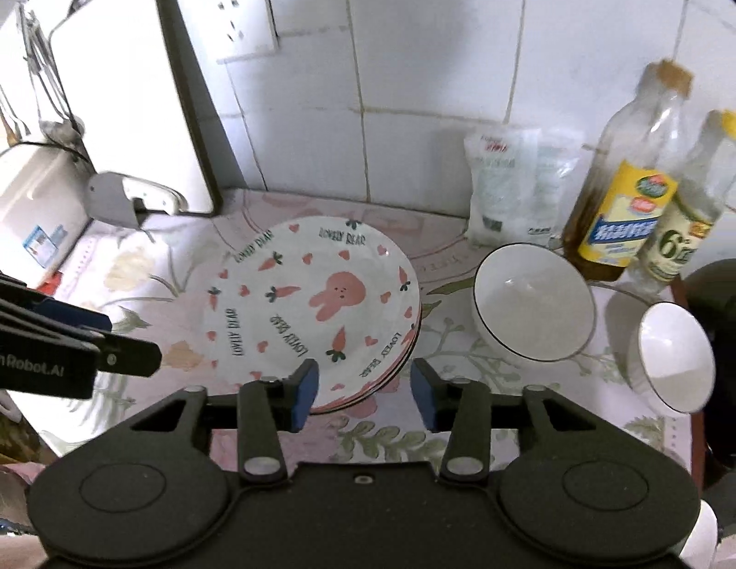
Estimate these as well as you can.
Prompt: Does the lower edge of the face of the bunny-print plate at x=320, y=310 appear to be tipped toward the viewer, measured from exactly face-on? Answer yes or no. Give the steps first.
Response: Normal (right, down, forward): (-0.07, -0.57, -0.82)
Result: yes

